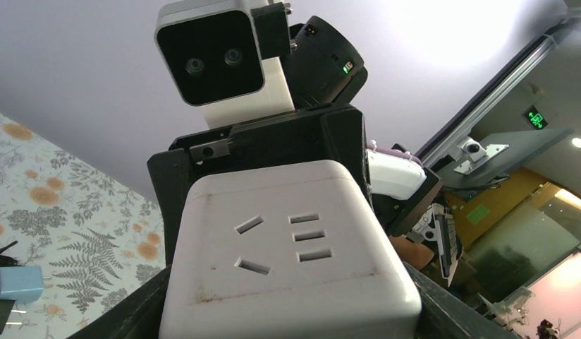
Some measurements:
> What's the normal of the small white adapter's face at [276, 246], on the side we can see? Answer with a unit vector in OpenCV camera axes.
[-0.07, -0.83, -0.55]
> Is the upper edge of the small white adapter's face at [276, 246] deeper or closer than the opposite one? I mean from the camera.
deeper
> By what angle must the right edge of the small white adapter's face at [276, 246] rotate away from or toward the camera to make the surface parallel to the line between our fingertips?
turn it 3° away from the camera
